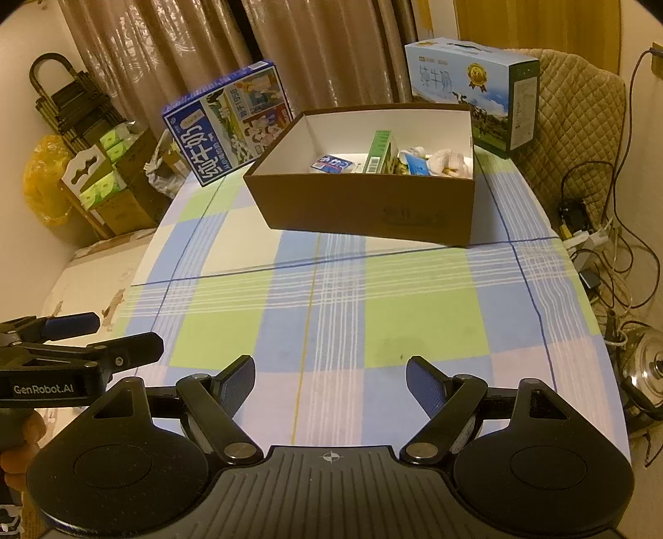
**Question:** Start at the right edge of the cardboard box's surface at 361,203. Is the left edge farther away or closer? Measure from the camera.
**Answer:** Farther away

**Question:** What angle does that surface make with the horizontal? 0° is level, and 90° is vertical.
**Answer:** 88 deg

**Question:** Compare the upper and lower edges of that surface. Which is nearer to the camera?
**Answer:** The upper edge

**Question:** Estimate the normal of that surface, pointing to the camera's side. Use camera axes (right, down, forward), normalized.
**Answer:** (-0.33, 0.78, -0.53)

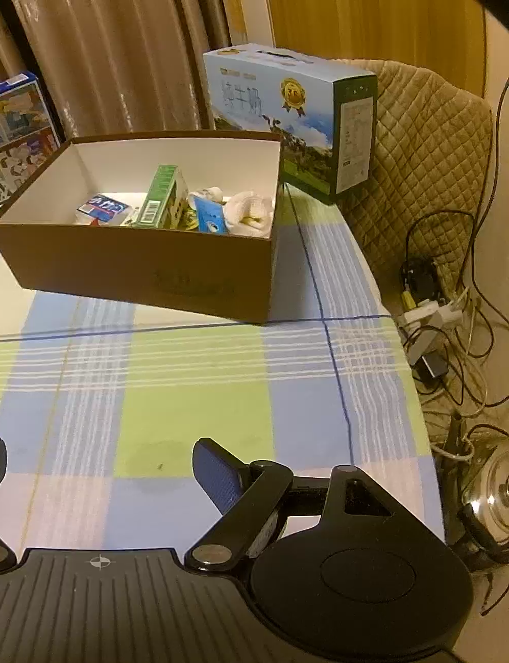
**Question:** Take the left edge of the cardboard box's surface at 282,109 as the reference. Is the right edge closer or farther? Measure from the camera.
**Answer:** Closer

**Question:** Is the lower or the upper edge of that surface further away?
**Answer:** The lower edge

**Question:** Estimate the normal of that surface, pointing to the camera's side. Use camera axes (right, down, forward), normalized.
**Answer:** (-0.76, 0.48, -0.43)

